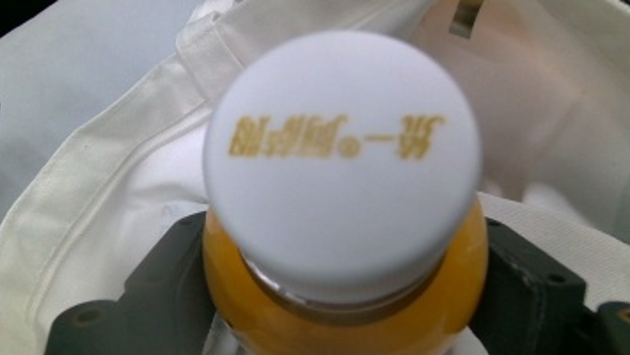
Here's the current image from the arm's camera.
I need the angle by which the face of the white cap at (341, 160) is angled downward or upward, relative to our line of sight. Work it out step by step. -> Normal (right, down, forward): [-0.06, -0.33, -0.94]
Result: 21 deg up
